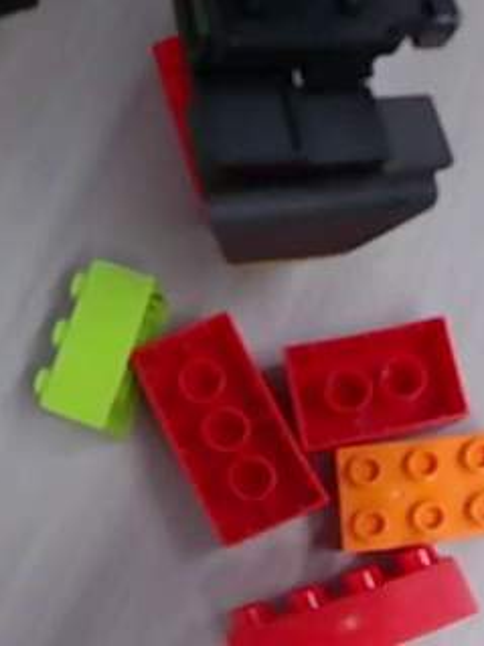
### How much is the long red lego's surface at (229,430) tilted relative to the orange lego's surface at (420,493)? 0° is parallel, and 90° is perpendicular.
2 degrees

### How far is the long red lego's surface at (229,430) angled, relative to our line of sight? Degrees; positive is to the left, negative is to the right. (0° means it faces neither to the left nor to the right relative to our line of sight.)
7

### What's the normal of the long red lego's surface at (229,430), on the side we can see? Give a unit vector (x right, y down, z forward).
x=-0.10, y=-0.23, z=-0.97

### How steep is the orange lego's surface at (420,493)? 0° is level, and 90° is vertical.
2 degrees

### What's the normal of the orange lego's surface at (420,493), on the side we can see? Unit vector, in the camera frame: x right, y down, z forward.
x=-0.08, y=-0.21, z=-0.97

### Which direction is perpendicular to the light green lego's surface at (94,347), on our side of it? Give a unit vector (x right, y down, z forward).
x=-0.04, y=-0.24, z=-0.97

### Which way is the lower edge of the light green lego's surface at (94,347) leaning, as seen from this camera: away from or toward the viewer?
toward the viewer

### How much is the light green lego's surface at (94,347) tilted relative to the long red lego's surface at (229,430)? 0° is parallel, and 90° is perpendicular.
4 degrees

